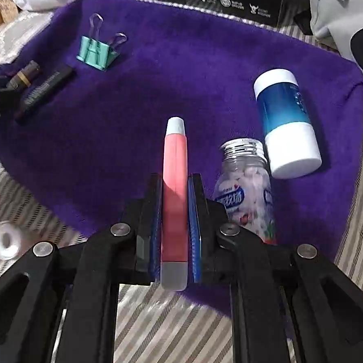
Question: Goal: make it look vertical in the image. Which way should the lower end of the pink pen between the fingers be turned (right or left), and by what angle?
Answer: 0°

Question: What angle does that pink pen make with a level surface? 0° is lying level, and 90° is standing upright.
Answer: 5°

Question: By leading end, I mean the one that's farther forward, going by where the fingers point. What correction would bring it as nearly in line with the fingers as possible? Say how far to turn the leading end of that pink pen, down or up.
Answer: turn it 38° down

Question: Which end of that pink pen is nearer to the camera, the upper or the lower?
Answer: lower

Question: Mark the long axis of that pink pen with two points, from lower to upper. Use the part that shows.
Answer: (174, 290) and (175, 117)

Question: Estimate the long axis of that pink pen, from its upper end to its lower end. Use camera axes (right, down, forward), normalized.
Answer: (0.01, 0.92, -0.39)

